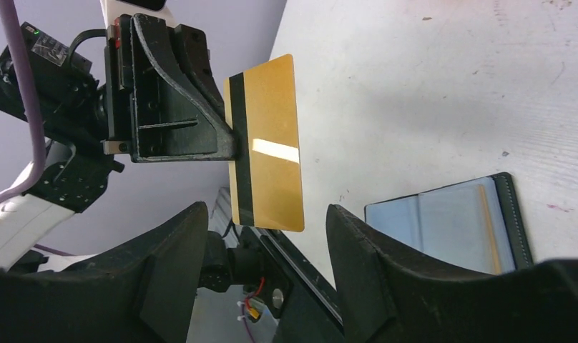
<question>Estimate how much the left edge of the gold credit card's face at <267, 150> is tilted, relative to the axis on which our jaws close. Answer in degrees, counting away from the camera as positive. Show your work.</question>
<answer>Normal (right, down, forward): (-0.62, 0.01, -0.78)
Line between the fingertips: (1.00, 0.00, 0.06)
Result: 42</answer>
